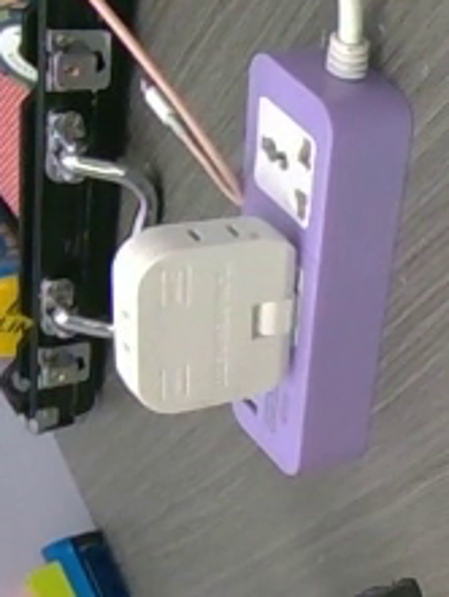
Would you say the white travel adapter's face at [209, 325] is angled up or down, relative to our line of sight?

Down

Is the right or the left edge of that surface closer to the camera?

The left edge

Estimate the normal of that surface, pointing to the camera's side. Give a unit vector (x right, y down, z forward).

[0.43, 0.49, -0.76]

